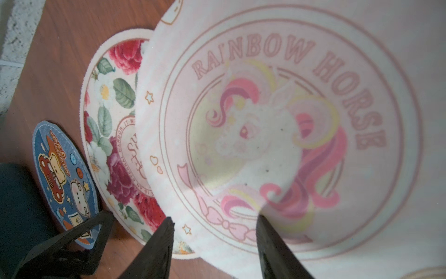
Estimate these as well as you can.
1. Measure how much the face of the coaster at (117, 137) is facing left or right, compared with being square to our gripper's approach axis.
Left by 26°
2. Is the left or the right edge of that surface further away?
The left edge
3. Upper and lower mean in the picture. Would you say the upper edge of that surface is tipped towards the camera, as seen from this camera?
Yes
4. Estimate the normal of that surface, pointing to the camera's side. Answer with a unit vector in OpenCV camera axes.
x=-0.39, y=0.24, z=-0.89
